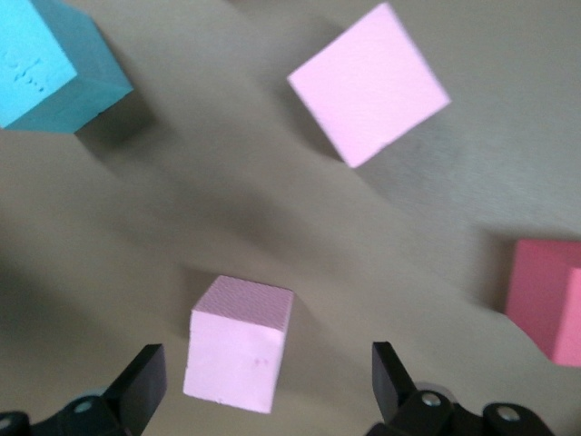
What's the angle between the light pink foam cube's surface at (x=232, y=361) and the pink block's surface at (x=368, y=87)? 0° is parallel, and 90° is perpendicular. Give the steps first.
Normal (right, down, forward): [-0.11, 0.18, -0.98]
Other normal: [-0.12, 0.19, -0.98]
Result: 1°
